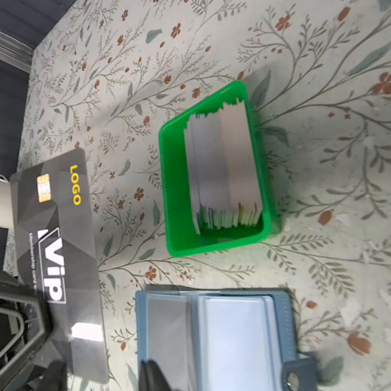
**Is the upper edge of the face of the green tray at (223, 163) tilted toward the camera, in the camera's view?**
no

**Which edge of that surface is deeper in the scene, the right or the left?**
left

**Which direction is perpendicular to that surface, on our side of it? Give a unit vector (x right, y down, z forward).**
[-0.59, -0.20, -0.78]

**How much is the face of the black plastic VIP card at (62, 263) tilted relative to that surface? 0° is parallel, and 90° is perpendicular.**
16°

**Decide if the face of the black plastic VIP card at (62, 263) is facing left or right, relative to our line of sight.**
left

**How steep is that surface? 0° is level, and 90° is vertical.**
17°

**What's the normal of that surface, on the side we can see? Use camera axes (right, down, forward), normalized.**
[-0.41, -0.01, -0.91]

